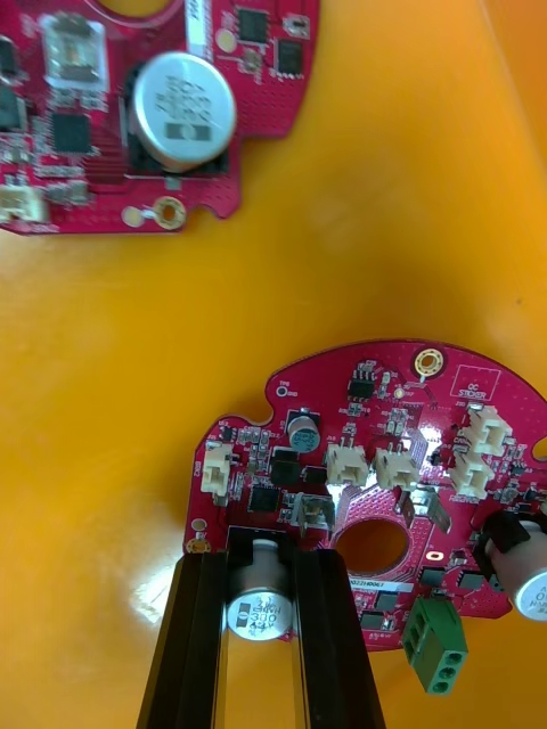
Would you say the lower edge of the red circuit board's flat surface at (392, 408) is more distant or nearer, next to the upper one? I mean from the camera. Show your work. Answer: Normal (right, down, forward): x=0.06, y=0.32, z=-0.95
Result: More distant
